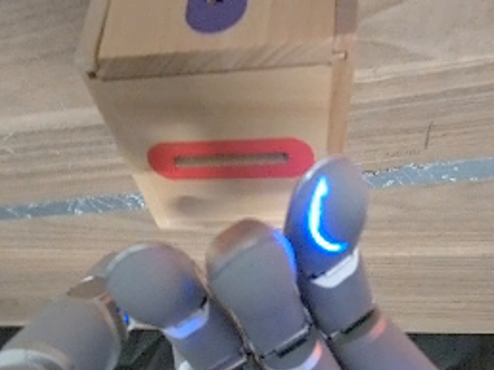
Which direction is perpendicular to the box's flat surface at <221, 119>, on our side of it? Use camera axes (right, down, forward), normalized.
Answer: x=-0.13, y=0.76, z=-0.64
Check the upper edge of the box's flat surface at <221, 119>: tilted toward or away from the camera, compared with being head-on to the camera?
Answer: toward
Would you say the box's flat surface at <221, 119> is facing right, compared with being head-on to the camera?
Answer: no
